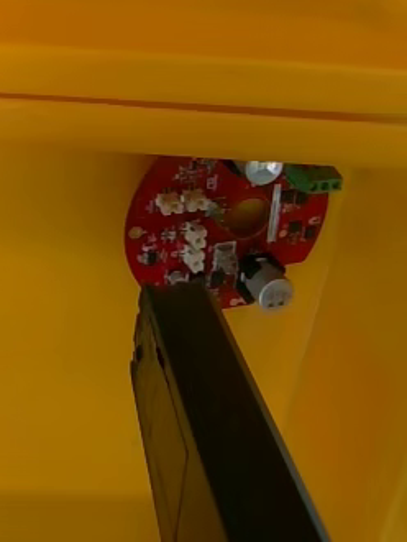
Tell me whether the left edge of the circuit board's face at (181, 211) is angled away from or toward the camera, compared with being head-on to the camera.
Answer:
Toward
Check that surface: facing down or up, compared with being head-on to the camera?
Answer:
Down
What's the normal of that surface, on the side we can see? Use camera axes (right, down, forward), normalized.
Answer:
(0.39, 0.61, -0.69)
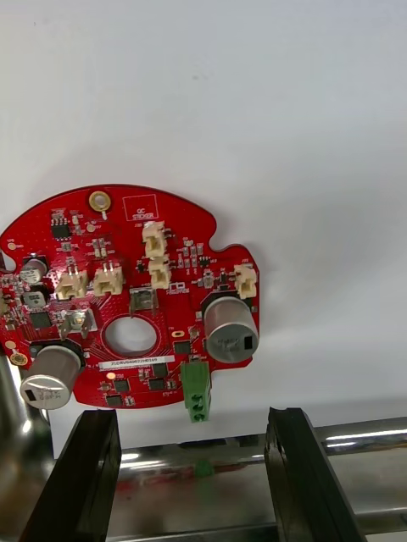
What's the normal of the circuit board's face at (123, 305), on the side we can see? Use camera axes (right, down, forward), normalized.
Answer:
(0.09, 0.46, -0.88)
